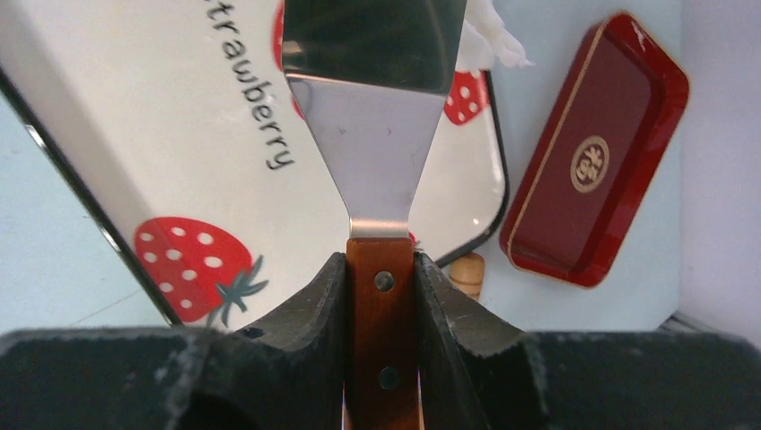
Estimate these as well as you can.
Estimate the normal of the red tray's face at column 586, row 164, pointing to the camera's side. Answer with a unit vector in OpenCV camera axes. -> (0.45, 0.28, -0.85)
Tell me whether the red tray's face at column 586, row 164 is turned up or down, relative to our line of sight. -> down
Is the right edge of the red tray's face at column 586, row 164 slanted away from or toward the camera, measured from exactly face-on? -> away
